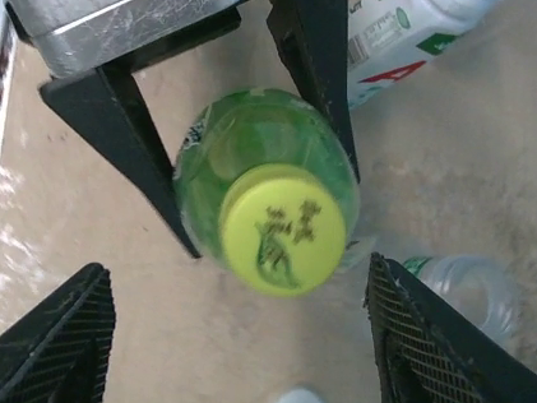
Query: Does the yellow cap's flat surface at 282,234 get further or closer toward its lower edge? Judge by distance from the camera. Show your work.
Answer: Normal (right, down, forward): x=0.17, y=0.39, z=-0.91
Result: further
